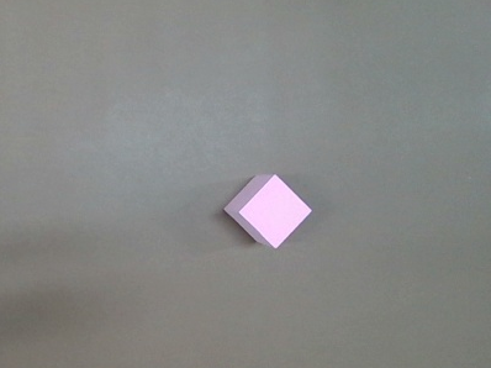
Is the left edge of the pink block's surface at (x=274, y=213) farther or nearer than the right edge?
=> Nearer.
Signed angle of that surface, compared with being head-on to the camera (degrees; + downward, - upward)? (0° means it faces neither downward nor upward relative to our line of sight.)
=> 4
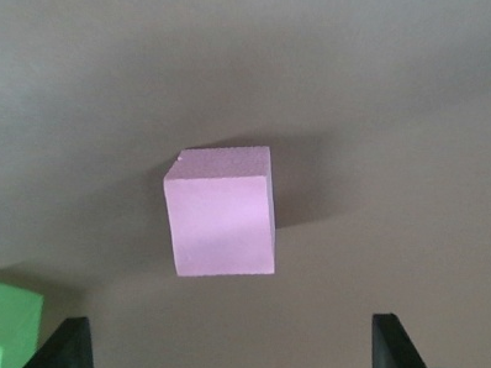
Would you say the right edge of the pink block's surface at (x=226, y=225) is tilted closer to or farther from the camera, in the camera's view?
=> Closer to the camera.
